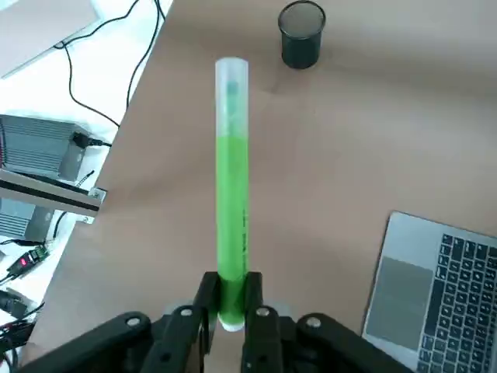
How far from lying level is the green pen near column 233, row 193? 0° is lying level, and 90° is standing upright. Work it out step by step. Ends: lower column 232, row 330; upper column 233, row 57
Axis, upper to lower (right, down, forward): (-0.01, 1.00, 0.04)
Up: (-0.16, -0.23, -0.96)
Result: 15 deg
